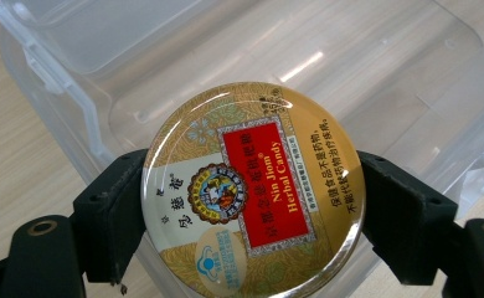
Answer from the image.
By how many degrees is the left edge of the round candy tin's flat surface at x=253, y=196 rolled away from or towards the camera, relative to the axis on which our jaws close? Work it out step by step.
Normal (right, down, forward): x=0.08, y=-0.17, z=-0.98
Line between the fingertips: x=1.00, y=0.00, z=0.06
Result: Towards the camera by 1°.

